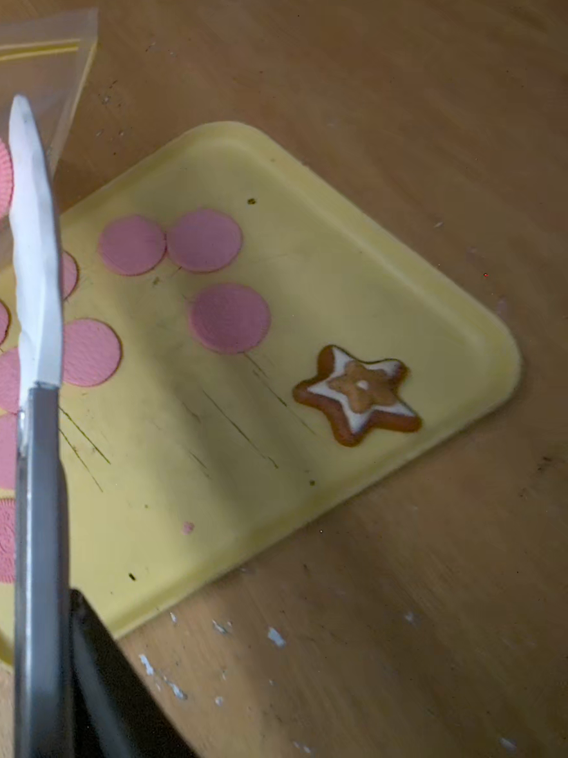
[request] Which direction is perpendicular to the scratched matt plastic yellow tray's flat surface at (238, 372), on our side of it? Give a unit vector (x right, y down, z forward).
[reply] (0.32, -0.34, -0.89)
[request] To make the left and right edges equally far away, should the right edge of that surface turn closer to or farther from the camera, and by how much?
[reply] turn it closer to the camera by 16 degrees
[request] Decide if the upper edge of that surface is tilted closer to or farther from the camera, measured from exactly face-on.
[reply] farther from the camera
